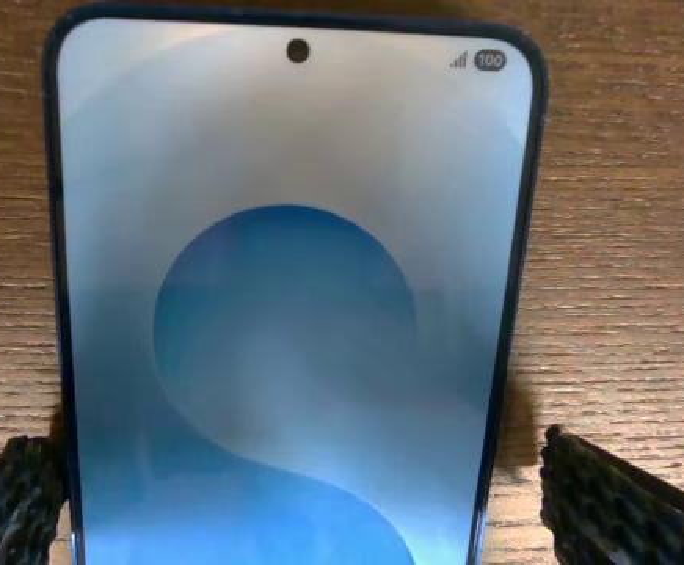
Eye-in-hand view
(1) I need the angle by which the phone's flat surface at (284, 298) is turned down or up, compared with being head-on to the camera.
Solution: Down by 15°.
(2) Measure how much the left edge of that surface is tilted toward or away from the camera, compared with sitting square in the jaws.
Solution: Toward by 3°.
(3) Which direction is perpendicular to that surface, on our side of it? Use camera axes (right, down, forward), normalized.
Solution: x=0.12, y=0.24, z=-0.96
